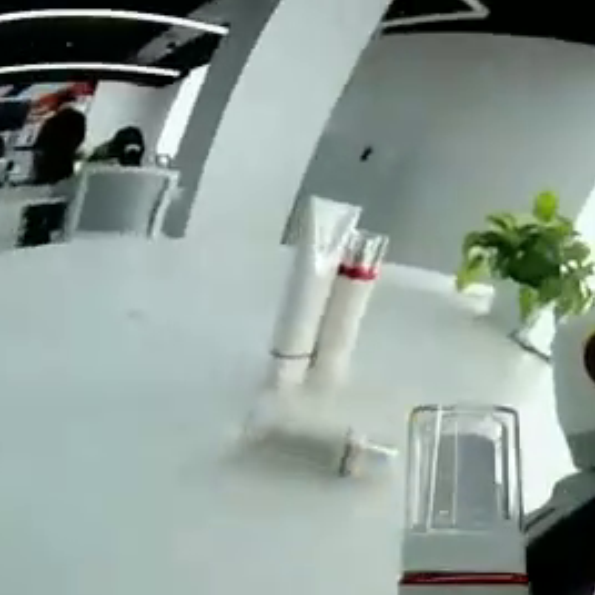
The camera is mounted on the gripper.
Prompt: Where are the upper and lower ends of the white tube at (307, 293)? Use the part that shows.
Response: (337, 201) and (282, 388)

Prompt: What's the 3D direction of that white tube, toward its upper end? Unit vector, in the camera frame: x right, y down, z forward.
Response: x=0.23, y=-0.95, z=-0.22

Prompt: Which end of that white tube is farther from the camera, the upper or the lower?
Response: the lower end

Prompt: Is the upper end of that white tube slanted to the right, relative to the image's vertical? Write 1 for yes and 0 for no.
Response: 1

